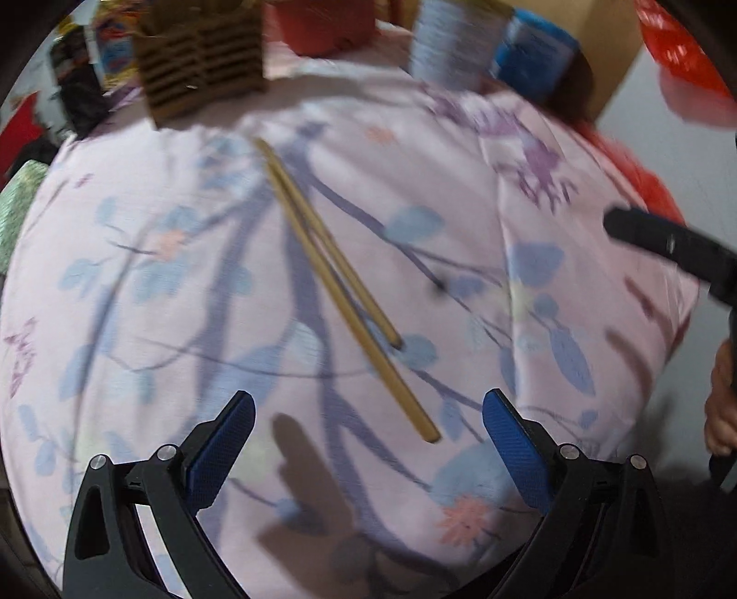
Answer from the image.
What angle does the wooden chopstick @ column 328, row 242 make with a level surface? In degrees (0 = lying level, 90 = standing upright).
1°.
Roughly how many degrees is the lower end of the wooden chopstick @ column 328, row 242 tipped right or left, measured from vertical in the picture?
34° right.
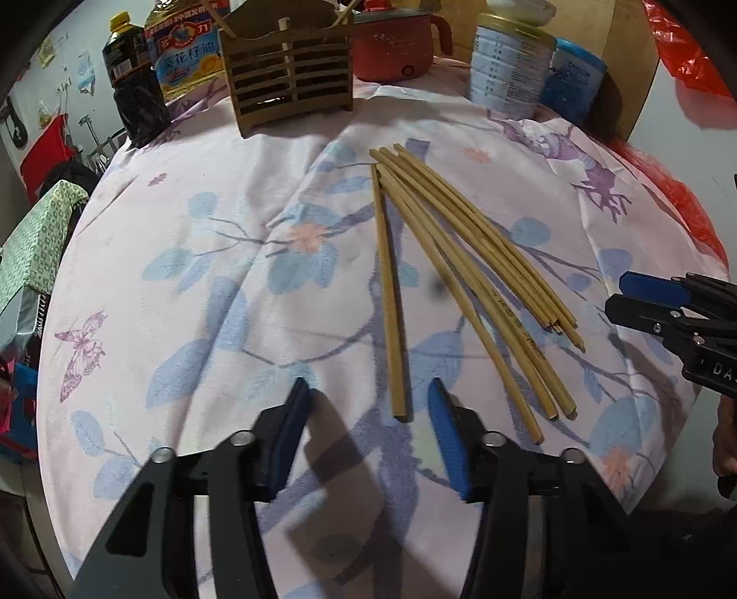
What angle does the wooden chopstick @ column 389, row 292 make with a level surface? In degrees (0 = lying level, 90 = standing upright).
0°.
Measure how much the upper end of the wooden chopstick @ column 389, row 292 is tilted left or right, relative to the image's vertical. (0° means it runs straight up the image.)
6° left.
